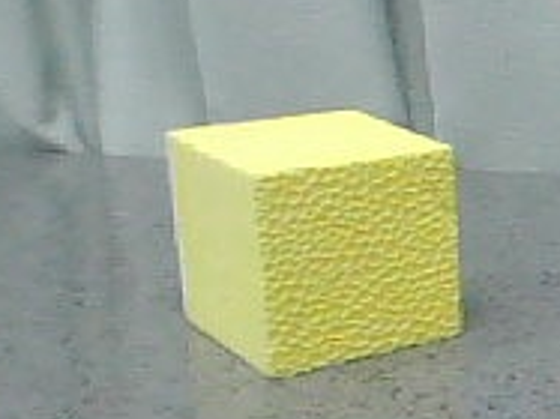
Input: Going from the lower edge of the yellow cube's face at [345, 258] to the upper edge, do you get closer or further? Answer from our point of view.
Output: closer
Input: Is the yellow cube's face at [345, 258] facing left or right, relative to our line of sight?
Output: right
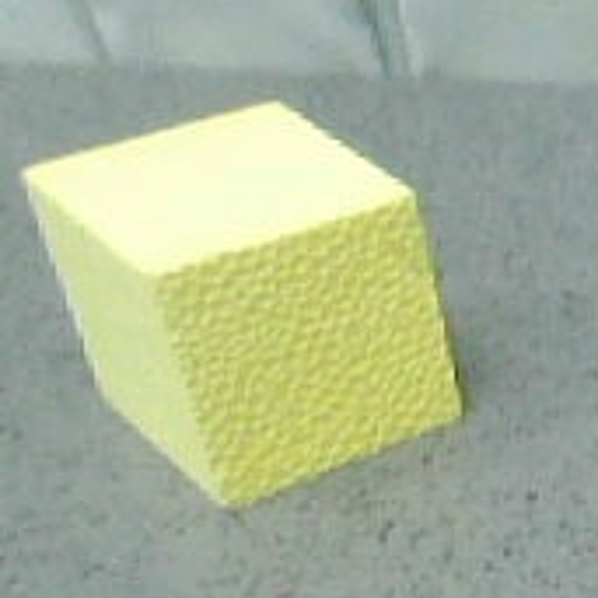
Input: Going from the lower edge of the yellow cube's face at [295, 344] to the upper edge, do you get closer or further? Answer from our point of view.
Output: closer
